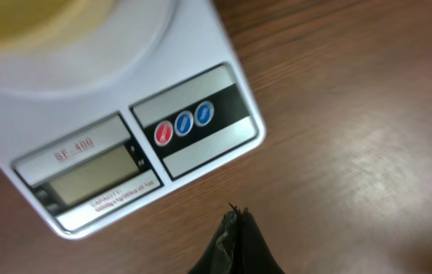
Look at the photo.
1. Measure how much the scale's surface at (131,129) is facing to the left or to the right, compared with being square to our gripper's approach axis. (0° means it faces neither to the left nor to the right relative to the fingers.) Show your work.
Normal (right, down, forward): (0.13, 0.20, -0.97)
Fingers: (0.10, -0.44, 0.89)
Result: 14° right
